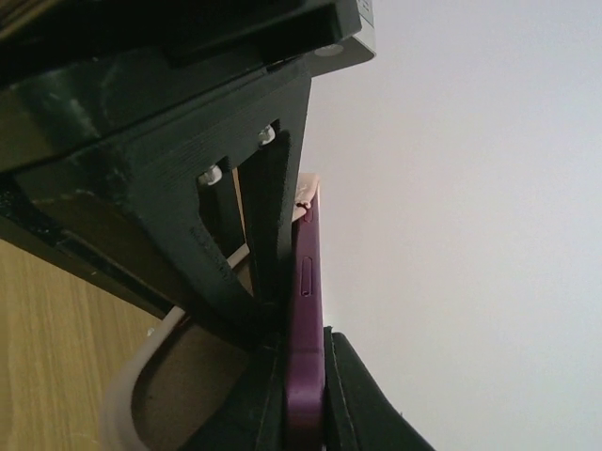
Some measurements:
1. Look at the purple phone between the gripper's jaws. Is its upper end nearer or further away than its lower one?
Further away.
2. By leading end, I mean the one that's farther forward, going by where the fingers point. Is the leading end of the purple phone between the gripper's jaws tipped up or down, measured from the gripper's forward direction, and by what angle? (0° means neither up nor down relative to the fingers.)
1 deg up.
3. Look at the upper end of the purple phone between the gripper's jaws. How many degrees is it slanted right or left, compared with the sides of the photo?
1 deg right.
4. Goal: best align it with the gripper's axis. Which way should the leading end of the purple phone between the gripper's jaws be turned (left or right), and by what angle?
Turn it 1 deg left.
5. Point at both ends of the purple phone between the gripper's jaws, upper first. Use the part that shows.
<307, 194> and <305, 450>
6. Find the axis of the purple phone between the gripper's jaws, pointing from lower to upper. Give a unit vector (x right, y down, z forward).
x=0.02, y=-0.45, z=0.89
